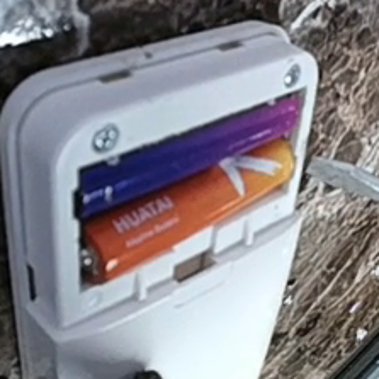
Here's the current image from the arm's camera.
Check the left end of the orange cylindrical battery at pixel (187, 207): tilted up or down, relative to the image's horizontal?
down
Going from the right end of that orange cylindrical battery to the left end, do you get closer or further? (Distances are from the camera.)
closer
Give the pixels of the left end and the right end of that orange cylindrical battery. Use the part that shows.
(78, 259) and (293, 152)
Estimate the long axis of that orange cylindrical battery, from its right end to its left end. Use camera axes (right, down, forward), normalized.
x=-0.73, y=0.35, z=-0.59
